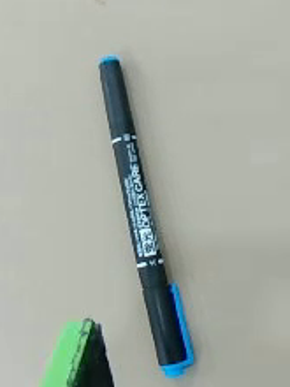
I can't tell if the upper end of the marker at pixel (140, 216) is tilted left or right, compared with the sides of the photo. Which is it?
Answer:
left
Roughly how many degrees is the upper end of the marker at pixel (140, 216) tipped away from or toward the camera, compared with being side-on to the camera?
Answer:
away from the camera by 5 degrees
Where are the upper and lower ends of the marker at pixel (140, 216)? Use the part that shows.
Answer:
(106, 57) and (180, 375)
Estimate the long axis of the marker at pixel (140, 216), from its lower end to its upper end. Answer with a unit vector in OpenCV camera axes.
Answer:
x=-0.22, y=-0.97, z=0.11
